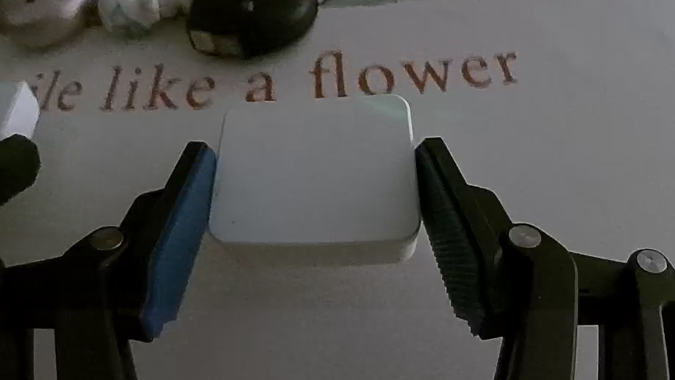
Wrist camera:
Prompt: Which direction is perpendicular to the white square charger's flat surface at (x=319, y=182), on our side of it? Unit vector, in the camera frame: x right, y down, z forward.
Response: [-0.10, -0.36, -0.93]

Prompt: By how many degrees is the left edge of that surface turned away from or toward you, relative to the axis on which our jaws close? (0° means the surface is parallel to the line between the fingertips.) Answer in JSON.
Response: {"direction": "away", "degrees": 9}

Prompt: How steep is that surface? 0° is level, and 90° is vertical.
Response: 6°

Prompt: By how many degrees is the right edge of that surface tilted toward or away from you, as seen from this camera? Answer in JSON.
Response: {"direction": "toward", "degrees": 9}

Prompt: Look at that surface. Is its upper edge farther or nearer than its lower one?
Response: Farther

